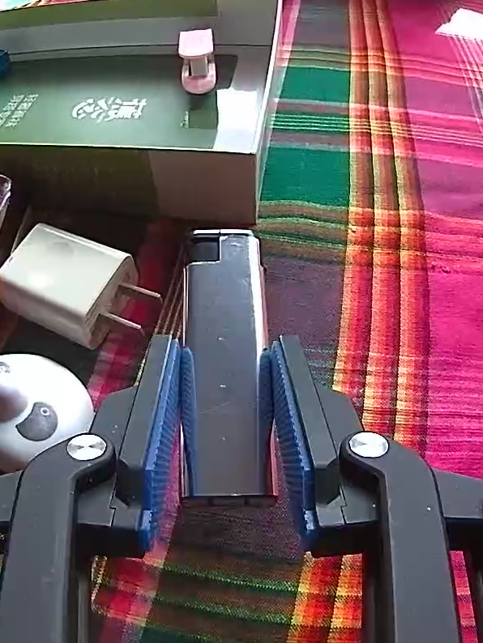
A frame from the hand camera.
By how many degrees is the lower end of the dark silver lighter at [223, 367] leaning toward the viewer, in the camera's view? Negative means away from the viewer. 26
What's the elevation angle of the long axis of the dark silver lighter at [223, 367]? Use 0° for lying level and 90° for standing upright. 3 deg
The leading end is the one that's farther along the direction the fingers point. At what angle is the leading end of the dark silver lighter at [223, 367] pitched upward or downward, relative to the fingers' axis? 35 deg up
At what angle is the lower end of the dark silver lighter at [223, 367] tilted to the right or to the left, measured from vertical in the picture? 3 deg right
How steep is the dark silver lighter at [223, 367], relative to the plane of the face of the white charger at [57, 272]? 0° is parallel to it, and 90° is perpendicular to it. 1 deg
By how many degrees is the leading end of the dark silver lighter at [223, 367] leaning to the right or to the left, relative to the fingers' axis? 3 deg left
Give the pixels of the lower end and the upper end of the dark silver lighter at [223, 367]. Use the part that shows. [230, 504] and [215, 229]
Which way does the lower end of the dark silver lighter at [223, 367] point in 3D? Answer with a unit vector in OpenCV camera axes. [0.07, 0.87, -0.48]
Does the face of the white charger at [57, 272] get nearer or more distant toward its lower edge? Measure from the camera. nearer
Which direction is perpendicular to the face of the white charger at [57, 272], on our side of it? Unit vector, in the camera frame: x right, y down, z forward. [-0.01, -0.50, -0.86]
